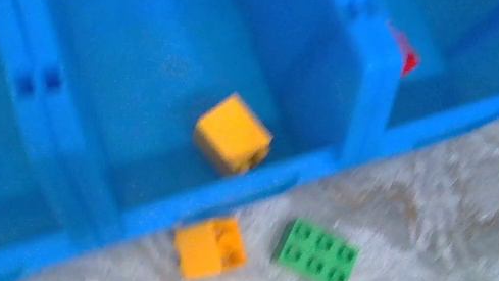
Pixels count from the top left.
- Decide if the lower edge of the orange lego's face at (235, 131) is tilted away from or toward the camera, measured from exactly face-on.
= toward
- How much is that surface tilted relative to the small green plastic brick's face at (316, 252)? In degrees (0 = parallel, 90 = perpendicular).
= 3°
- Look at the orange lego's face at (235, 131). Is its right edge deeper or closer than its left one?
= deeper
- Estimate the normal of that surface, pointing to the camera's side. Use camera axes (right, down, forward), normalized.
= x=0.22, y=-0.29, z=-0.93
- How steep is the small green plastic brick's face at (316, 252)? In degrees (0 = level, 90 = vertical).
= 2°
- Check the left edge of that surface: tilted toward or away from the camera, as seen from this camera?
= toward
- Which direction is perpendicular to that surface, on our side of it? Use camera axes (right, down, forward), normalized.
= x=0.20, y=-0.33, z=-0.93
